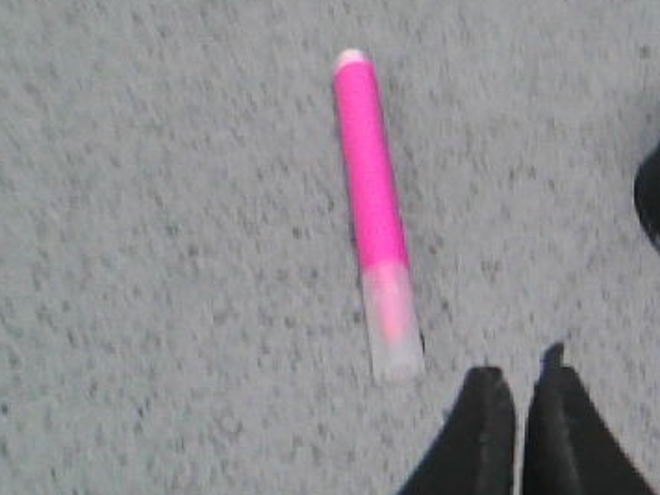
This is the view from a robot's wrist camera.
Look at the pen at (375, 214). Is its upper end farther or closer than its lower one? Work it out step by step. Ends: upper (350, 50); lower (401, 380)
Axis, lower to upper (right, down, forward): x=-0.10, y=-0.84, z=0.54
Result: Farther.
